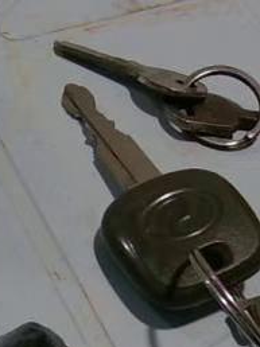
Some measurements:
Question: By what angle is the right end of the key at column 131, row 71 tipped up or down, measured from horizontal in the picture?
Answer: 18° down

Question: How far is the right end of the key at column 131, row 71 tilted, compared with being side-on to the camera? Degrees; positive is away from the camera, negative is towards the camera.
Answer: -16

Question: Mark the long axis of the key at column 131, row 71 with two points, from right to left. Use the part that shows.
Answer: column 206, row 95 and column 53, row 46

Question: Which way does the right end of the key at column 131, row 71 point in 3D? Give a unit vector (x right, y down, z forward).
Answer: (0.93, 0.30, -0.23)

